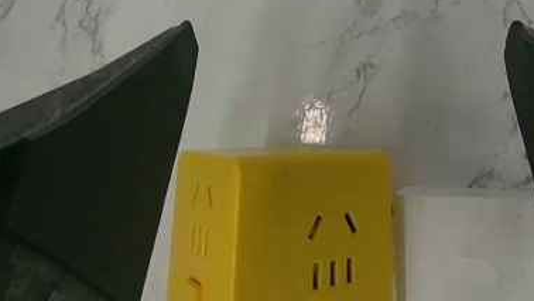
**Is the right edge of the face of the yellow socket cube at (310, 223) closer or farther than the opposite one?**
Farther.

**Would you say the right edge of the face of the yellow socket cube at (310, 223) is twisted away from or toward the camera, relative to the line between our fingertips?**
Away from the camera.

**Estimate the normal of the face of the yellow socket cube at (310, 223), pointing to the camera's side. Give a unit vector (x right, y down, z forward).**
(0.45, 0.03, -0.89)

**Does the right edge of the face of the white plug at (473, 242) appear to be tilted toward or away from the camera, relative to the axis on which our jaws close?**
Toward the camera.

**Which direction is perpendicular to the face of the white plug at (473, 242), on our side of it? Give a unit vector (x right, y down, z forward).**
(-0.42, 0.01, -0.91)

